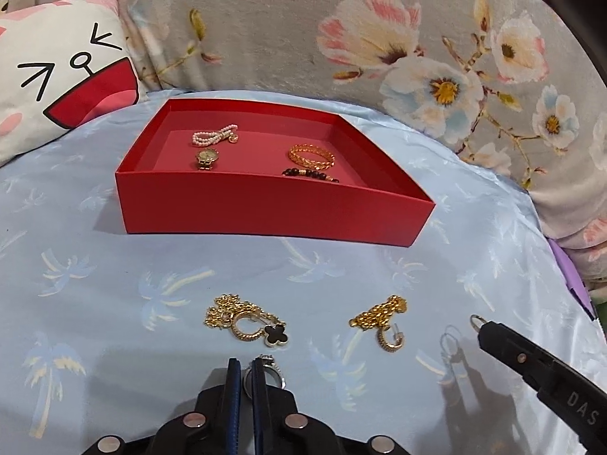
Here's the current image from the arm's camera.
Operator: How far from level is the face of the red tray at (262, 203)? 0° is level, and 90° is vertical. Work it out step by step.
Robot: Normal (right, down, forward): [0.24, 0.62, -0.75]
Up: [0.26, -0.78, -0.57]
Result: 90 deg
